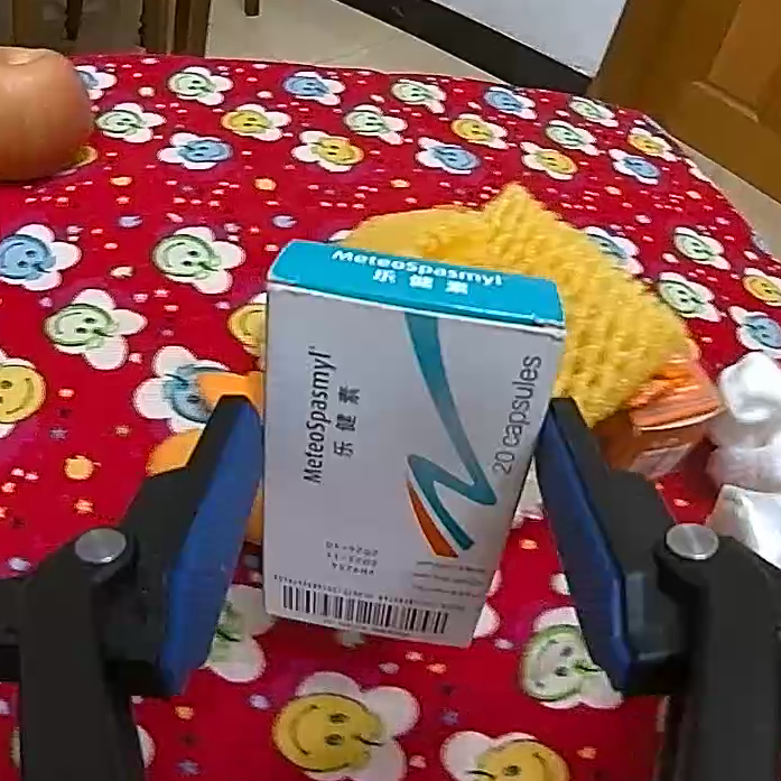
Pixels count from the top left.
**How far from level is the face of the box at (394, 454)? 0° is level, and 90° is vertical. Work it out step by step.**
Normal (right, down, forward): x=-0.13, y=0.56, z=-0.82
Up: x=0.21, y=-0.62, z=-0.75
Result: 76°

